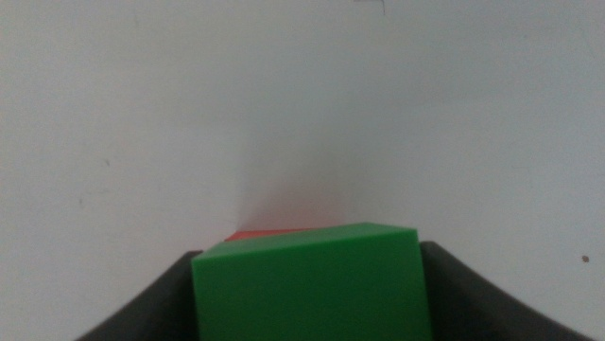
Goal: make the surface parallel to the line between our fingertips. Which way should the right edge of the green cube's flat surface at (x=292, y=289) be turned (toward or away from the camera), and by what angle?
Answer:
turn it 7 degrees toward the camera
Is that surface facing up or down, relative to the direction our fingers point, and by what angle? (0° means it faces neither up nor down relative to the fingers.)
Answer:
30 degrees up
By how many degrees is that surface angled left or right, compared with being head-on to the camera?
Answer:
5 degrees right
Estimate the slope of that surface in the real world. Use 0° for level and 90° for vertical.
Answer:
4 degrees
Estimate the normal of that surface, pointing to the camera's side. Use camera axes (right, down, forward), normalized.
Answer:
[0.10, -0.15, -0.98]
